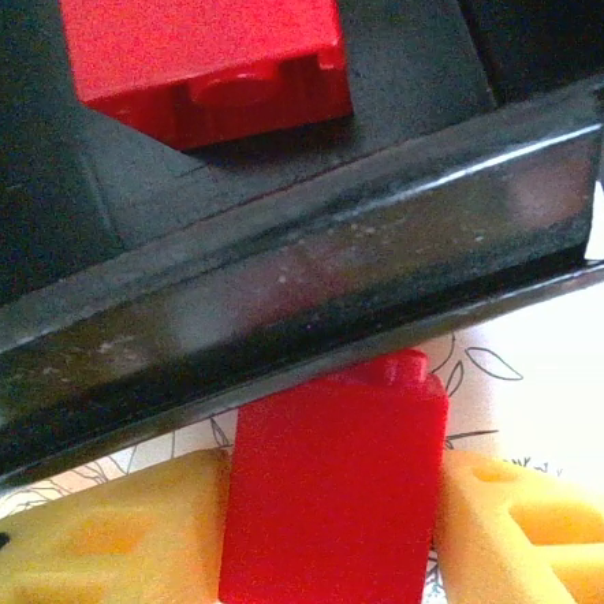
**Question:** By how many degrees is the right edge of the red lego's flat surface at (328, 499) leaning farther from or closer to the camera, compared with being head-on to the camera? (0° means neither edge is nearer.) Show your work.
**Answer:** Normal (right, down, forward): (-0.07, 0.06, -1.00)
Result: Closer by 1°

